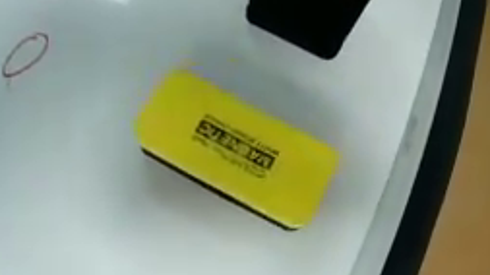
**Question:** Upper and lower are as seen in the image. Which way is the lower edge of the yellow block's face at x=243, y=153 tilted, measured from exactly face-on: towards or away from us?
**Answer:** Towards.

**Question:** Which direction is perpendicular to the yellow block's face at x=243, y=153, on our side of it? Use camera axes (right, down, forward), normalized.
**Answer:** [0.08, -0.33, -0.94]

